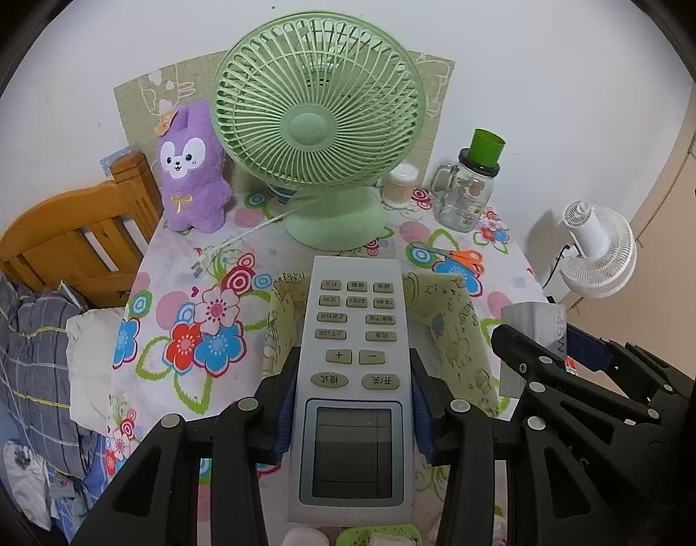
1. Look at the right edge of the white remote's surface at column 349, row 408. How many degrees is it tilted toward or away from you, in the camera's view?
away by 2 degrees
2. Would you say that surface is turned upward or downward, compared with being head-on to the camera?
up
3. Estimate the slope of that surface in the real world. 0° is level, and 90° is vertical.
4 degrees
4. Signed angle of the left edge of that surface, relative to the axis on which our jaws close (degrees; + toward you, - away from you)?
1
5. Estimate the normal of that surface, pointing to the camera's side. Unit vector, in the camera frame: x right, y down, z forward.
(0.03, -0.66, -0.75)
